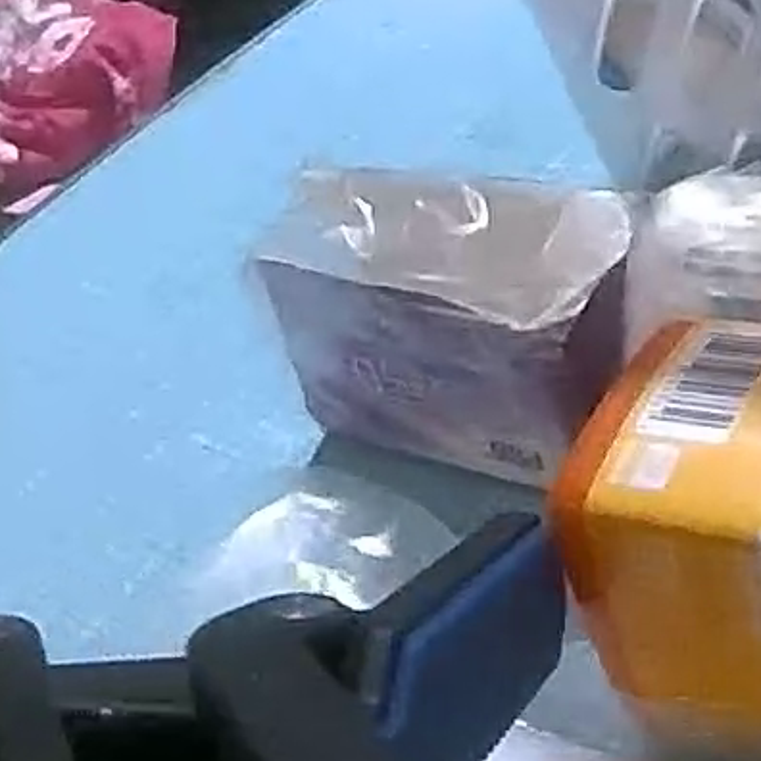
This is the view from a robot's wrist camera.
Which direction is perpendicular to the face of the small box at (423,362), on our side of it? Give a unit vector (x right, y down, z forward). [-0.58, 0.61, -0.54]
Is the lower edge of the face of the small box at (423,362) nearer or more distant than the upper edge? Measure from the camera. More distant
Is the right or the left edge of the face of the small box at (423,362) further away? Left
